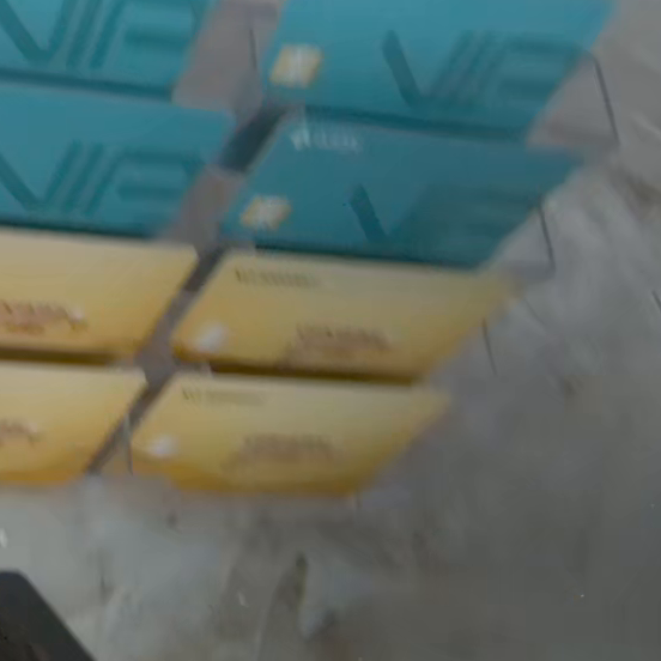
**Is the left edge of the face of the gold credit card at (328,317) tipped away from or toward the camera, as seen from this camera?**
Toward

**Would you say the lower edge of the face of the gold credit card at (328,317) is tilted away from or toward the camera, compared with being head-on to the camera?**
Away

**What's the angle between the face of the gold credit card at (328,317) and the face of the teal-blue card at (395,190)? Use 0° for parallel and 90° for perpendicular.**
1 degree

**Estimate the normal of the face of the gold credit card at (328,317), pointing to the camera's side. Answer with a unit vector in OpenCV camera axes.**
x=0.47, y=0.73, z=-0.49

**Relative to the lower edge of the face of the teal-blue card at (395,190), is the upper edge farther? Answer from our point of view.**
Nope

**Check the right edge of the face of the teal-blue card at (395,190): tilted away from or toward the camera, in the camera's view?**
Away

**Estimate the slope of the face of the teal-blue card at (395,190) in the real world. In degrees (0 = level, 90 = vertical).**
59 degrees

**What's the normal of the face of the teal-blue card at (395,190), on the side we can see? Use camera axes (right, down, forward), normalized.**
x=0.49, y=0.71, z=-0.51

